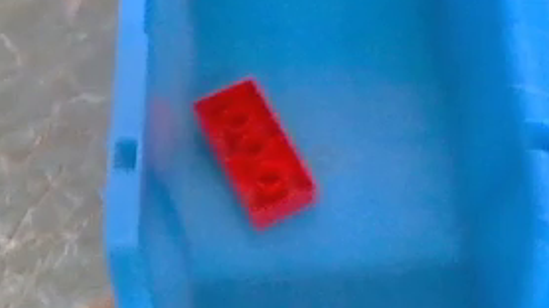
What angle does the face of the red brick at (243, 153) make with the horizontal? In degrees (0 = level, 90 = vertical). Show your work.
Normal (right, down, forward): x=-0.05, y=-0.36, z=-0.93
Up: x=-0.03, y=-0.42, z=-0.91
Result: 4 deg.
